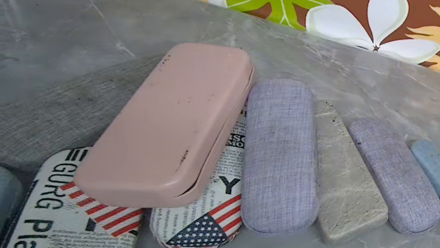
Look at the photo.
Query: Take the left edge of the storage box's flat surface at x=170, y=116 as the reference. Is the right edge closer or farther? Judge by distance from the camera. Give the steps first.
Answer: Normal (right, down, forward): x=-0.28, y=-0.68, z=-0.67
Result: closer
